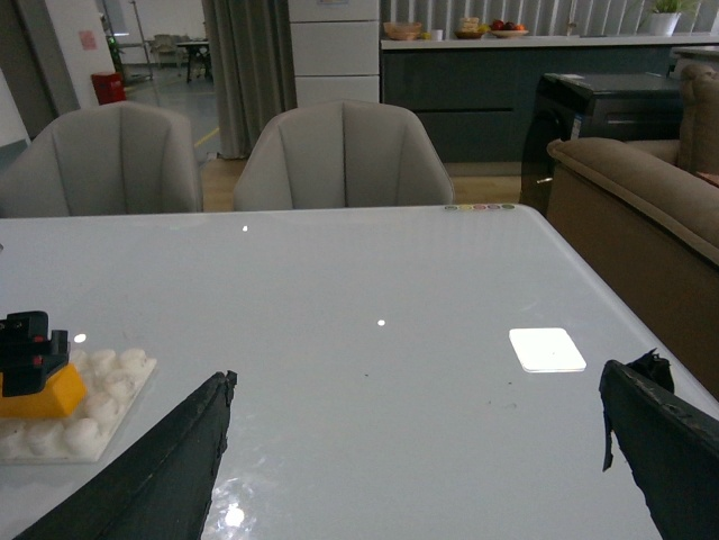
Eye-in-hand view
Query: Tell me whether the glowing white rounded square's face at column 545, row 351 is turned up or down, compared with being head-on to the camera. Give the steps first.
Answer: Normal (right, down, forward): [-0.02, -0.88, -0.47]
Result: up
